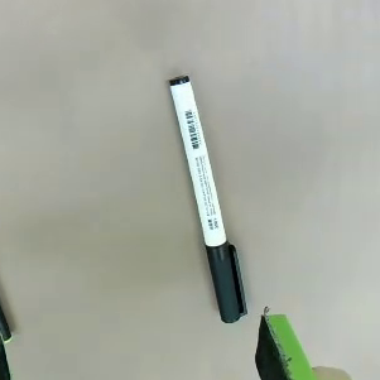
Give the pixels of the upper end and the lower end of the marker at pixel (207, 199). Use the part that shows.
(177, 78) and (233, 322)
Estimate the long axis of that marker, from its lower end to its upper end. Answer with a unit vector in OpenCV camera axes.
x=-0.23, y=-0.93, z=-0.29
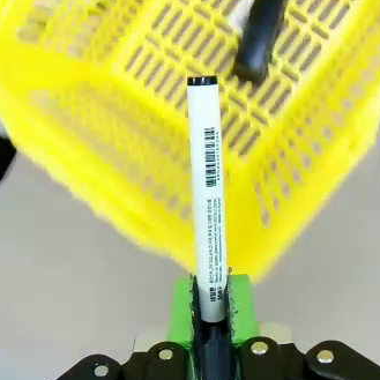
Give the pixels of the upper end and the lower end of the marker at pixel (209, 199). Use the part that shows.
(203, 76) and (213, 322)
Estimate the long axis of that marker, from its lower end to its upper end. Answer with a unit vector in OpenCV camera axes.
x=-0.05, y=-0.96, z=-0.28
